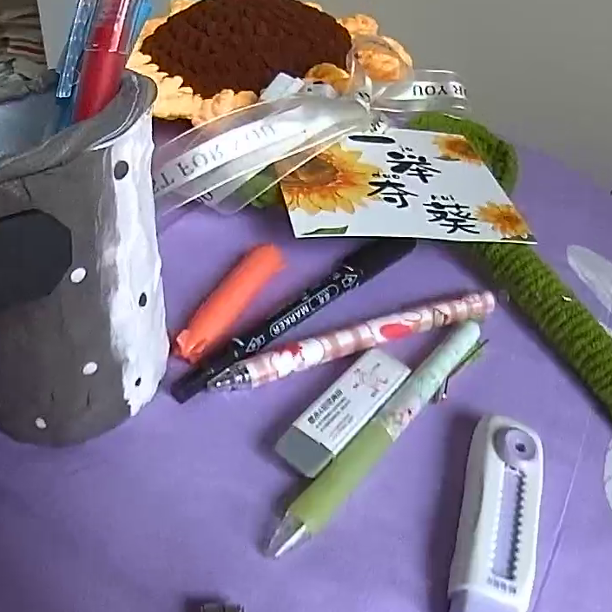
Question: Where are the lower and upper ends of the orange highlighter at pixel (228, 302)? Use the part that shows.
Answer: (180, 360) and (277, 245)

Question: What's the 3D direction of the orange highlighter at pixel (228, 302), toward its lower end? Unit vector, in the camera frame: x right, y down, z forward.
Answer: (-0.42, 0.60, -0.69)

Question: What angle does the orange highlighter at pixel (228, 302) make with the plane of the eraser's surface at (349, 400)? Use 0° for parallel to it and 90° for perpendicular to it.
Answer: 4 degrees

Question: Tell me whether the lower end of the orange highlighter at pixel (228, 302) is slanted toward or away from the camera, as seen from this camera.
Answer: Toward the camera

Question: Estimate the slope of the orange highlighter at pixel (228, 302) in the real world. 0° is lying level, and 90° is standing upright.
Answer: 2 degrees

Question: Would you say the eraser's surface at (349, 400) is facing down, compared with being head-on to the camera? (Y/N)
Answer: N

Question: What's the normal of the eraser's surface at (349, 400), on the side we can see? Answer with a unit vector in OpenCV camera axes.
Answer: (0.16, -0.75, -0.64)

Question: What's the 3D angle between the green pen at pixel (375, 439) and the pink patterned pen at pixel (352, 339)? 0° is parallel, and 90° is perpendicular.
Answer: 22 degrees

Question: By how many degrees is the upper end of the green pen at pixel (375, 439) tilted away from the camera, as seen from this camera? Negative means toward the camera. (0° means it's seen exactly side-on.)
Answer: 40

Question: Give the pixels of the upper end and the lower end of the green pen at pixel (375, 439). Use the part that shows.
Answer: (480, 320) and (267, 556)

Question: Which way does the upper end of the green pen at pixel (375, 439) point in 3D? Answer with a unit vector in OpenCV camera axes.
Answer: (0.60, -0.48, 0.65)

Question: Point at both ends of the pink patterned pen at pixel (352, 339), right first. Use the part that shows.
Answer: (496, 299) and (209, 388)

